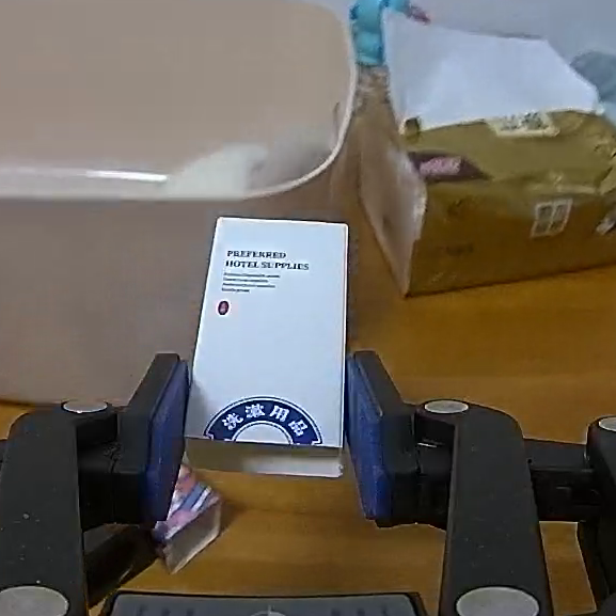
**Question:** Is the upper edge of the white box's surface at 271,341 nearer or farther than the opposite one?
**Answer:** Farther.

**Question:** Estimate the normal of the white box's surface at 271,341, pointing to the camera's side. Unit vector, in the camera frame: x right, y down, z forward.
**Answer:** [0.05, -0.67, -0.74]

